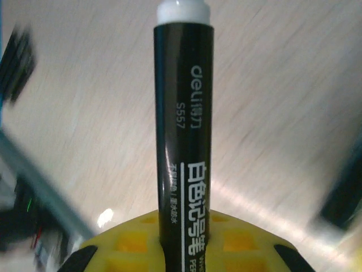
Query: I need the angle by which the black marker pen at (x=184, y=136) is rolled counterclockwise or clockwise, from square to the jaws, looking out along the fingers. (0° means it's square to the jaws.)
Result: 1 degree clockwise.
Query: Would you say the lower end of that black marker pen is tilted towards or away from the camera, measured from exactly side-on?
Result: Away.
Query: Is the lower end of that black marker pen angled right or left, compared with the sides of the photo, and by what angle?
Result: 0 degrees.
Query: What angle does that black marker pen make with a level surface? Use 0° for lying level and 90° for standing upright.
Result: 4 degrees.
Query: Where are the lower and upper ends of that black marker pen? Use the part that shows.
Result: (x=183, y=271) and (x=184, y=0)
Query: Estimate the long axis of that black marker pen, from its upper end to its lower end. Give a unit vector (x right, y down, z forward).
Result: (0.00, 0.98, 0.20)
